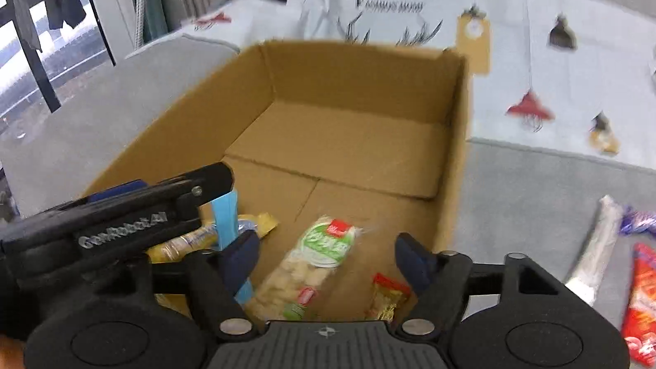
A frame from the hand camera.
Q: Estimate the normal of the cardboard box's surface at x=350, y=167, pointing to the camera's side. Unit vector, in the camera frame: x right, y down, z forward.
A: x=-0.13, y=-0.66, z=-0.74
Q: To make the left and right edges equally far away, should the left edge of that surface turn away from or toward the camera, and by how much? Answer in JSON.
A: {"turn": "toward", "degrees": 7}
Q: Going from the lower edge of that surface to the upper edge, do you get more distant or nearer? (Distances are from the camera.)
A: more distant
